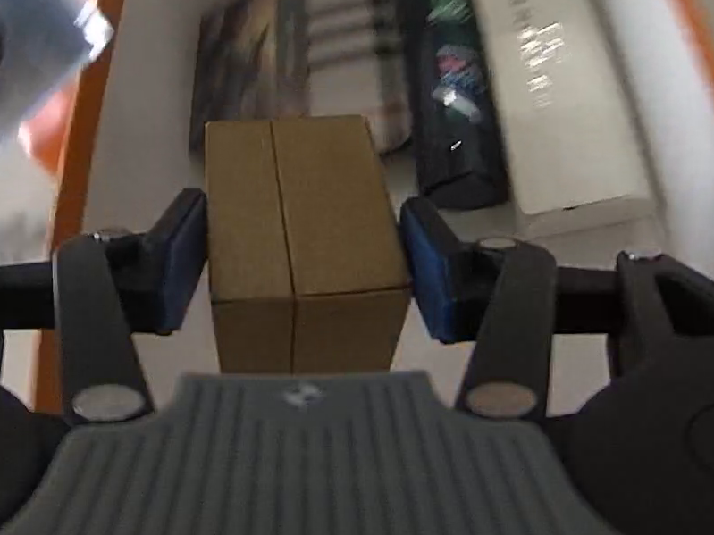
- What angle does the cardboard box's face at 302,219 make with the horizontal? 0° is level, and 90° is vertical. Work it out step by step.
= Normal (right, down, forward): [0.02, -0.54, -0.84]
Up: [-0.22, -0.32, -0.92]
Result: 20 degrees.
